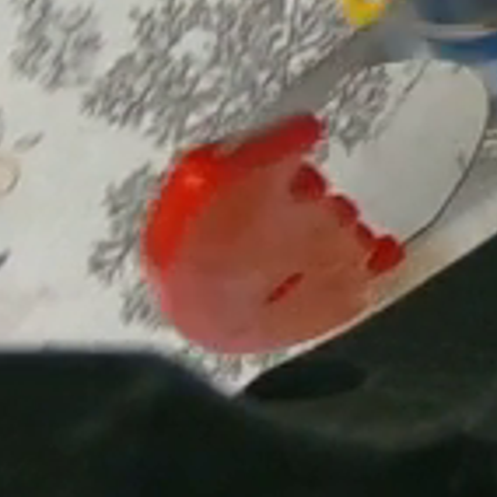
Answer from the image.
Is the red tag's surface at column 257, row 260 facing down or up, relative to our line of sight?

Down.

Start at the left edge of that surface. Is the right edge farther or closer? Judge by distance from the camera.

Farther.

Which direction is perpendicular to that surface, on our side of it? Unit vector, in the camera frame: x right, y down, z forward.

(0.53, 0.63, -0.57)

